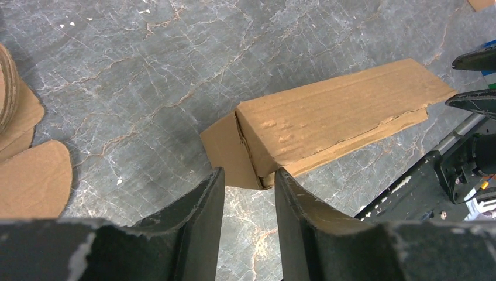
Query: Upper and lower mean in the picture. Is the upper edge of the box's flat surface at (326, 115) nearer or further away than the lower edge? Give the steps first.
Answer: Normal (right, down, forward): (0.19, -0.52, -0.84)
Result: Further away
